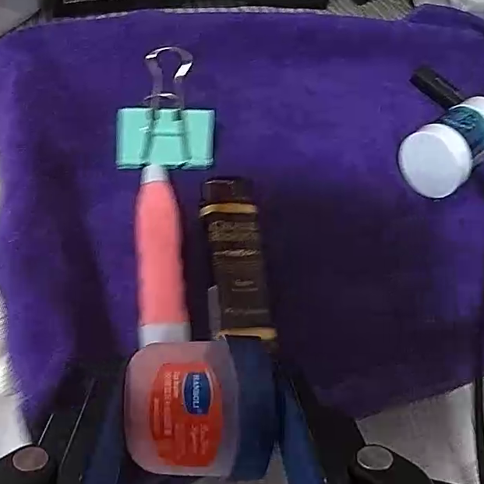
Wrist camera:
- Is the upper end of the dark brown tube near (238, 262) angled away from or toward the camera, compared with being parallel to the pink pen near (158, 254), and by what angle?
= 0 deg
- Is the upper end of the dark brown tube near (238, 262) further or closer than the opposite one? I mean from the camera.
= Further
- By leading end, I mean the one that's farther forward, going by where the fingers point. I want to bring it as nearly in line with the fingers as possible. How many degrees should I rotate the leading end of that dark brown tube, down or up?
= Turn it down by 44 deg
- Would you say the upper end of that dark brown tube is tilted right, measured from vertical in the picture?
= No
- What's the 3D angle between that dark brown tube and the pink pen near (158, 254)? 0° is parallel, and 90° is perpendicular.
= 1 deg
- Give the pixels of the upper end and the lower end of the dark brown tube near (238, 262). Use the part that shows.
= (224, 177) and (251, 347)
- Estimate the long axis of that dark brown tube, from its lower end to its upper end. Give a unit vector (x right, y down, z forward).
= [-0.14, -0.85, 0.51]
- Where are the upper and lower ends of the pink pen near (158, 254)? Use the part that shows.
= (152, 165) and (165, 343)
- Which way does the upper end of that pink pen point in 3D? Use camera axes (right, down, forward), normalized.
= [-0.15, -0.84, 0.52]
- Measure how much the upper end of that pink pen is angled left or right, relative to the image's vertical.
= Left by 4 deg
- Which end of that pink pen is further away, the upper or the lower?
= Upper
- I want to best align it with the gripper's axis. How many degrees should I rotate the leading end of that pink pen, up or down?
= Turn it down by 43 deg
